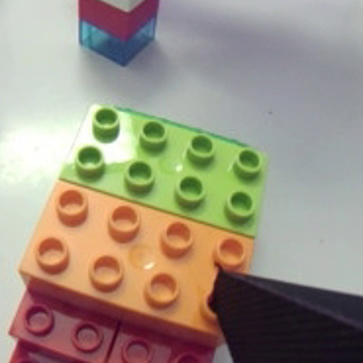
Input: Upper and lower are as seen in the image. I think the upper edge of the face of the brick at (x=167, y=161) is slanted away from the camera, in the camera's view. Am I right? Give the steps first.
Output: Normal (right, down, forward): [0.17, -0.48, -0.86]
Result: Yep
